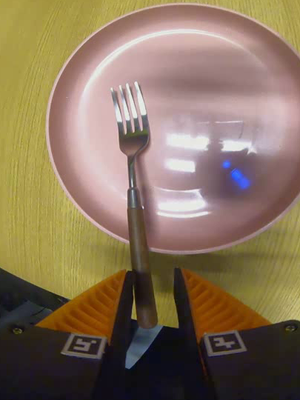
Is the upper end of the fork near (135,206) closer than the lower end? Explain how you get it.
Ends: upper (129,82); lower (147,328)
Axis, lower to upper (right, down, forward): [-0.07, -0.98, 0.20]
Result: No.

